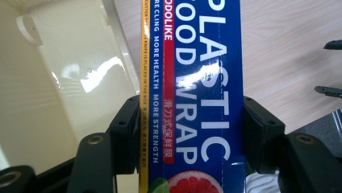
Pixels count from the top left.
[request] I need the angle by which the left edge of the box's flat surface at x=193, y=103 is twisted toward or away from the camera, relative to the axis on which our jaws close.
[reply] 4 degrees toward
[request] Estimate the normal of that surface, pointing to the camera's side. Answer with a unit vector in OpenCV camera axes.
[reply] x=0.07, y=-0.11, z=-0.99
